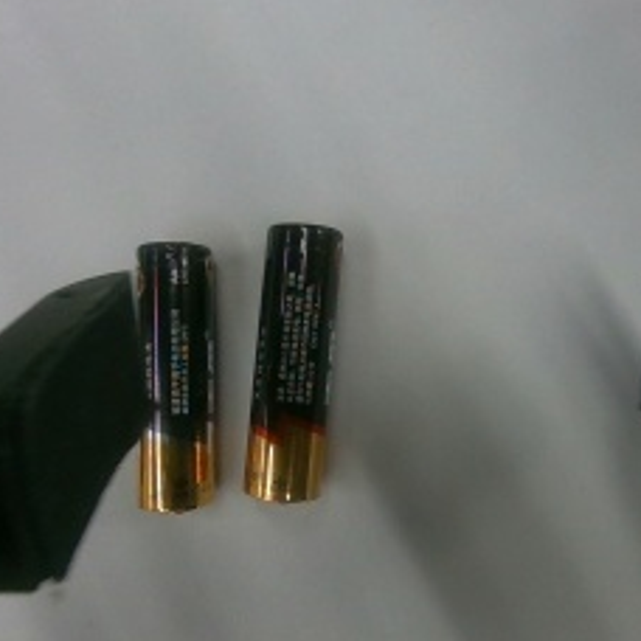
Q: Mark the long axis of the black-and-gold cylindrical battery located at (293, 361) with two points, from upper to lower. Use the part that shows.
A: (305, 224) and (281, 502)
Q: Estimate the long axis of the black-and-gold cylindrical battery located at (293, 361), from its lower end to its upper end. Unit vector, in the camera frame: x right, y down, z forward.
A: x=0.09, y=-0.99, z=-0.05
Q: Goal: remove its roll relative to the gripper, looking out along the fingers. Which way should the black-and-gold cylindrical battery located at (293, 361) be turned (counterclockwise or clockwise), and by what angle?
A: Turn it counterclockwise by 5°.
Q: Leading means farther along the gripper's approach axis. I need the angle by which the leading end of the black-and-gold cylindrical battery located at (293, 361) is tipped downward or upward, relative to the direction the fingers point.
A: Upward by 74°.
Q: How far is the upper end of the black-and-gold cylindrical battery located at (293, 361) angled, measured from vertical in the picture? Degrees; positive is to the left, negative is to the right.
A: -5
